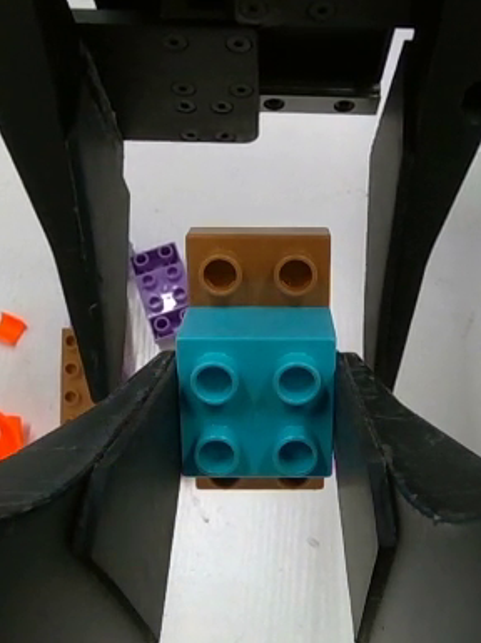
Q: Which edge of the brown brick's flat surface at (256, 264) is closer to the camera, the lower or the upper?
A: the upper edge
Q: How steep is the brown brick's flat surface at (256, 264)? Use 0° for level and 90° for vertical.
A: 39 degrees
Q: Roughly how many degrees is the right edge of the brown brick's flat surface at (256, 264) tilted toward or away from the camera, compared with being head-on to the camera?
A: toward the camera by 2 degrees
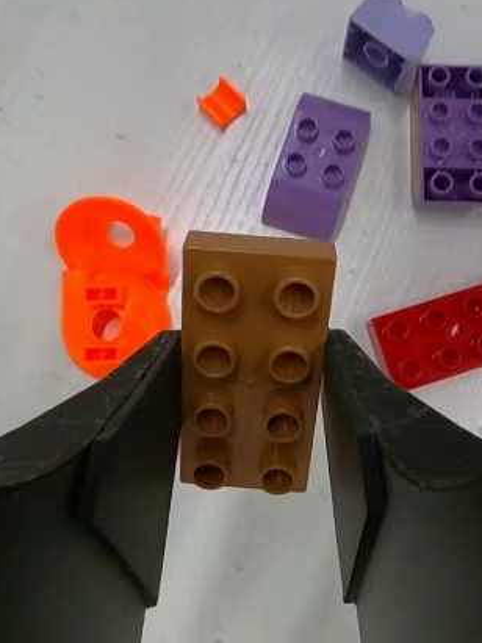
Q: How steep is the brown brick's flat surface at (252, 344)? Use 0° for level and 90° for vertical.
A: 33 degrees
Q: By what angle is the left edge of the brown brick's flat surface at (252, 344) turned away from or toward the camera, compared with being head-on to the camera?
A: away from the camera by 2 degrees
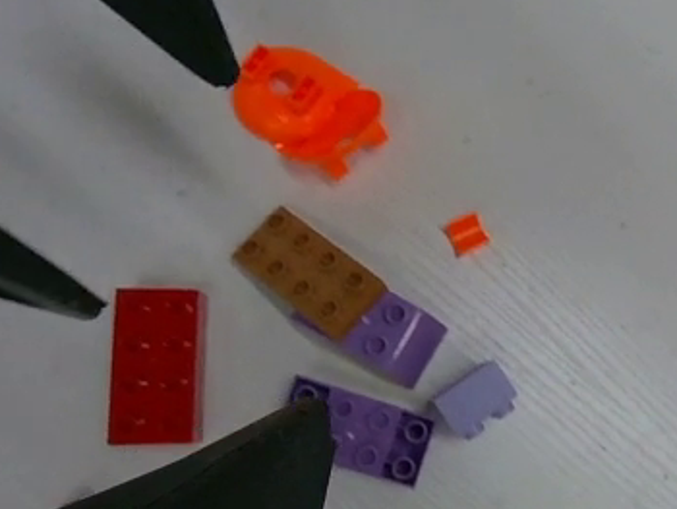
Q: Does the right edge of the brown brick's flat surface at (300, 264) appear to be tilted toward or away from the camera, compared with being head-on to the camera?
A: toward the camera
